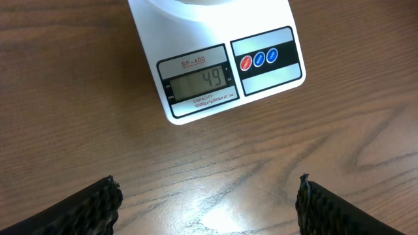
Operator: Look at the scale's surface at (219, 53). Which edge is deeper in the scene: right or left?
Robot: right
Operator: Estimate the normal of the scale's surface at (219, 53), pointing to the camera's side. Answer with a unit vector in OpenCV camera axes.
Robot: [0.20, 0.09, -0.98]
